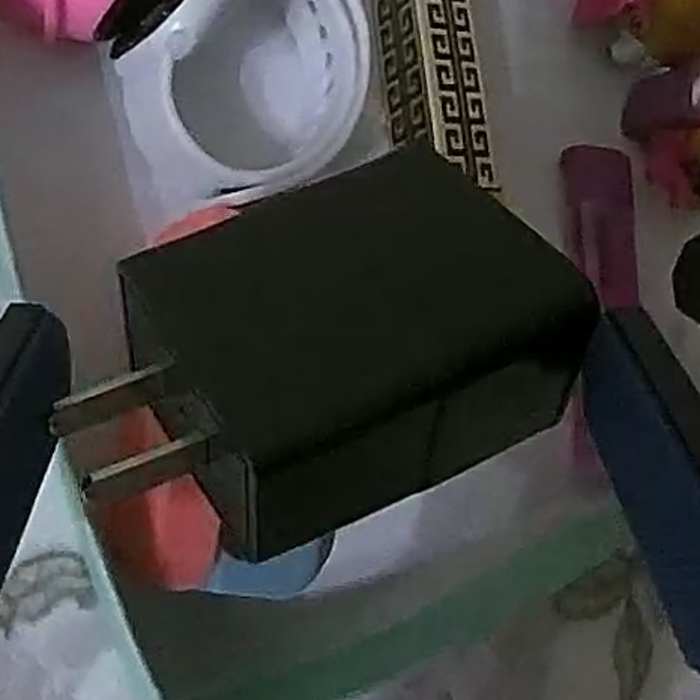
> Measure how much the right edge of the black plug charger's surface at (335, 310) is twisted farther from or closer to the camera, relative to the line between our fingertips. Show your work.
Normal (right, down, forward): [0.02, -0.49, -0.87]
Line between the fingertips: [1.00, 0.00, 0.05]
Result: Closer by 1 deg
